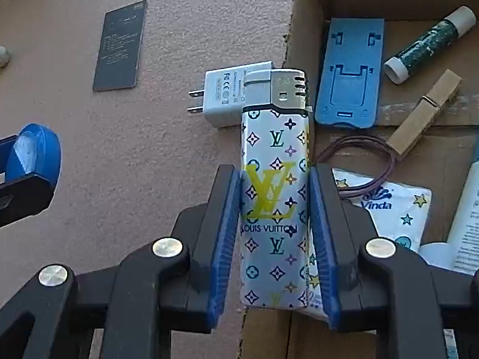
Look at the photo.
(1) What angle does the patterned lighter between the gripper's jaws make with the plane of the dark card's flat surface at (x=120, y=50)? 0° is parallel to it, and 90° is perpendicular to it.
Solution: 14 degrees.
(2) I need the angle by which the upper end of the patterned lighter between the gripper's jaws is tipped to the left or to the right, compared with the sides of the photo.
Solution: Right by 2 degrees.
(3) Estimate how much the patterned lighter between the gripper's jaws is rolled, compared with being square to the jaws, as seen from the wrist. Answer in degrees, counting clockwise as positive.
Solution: 2
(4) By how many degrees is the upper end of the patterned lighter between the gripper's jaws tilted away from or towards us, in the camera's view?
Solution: Towards by 2 degrees.
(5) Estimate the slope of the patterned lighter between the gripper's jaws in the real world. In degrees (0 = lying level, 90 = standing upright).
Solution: 15 degrees.
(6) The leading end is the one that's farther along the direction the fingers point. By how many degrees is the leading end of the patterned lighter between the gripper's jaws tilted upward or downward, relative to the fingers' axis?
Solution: Up by 60 degrees.
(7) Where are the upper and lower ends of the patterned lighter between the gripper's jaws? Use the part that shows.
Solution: (x=276, y=69) and (x=269, y=308)
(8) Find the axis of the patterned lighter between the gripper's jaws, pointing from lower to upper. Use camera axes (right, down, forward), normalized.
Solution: x=0.04, y=-1.00, z=-0.01
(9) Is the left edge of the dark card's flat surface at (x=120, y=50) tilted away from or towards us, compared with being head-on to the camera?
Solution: Away.
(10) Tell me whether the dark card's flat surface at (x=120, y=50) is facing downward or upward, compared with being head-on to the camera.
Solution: Up.
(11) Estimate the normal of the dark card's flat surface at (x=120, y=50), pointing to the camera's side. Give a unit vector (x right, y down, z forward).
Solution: x=-0.36, y=-0.25, z=-0.90
